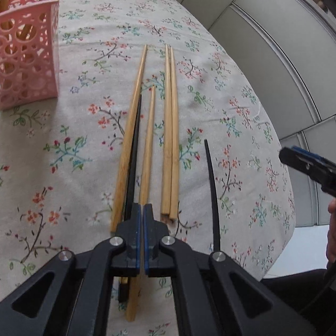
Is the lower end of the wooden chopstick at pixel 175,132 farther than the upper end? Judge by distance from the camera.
No
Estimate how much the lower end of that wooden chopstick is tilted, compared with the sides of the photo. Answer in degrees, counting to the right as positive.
1
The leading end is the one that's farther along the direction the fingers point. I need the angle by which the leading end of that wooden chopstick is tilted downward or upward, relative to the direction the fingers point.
59 degrees up
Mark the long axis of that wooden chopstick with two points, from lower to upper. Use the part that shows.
173,219 and 171,47
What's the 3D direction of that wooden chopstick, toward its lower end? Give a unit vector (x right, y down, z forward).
(-0.03, 0.96, -0.28)
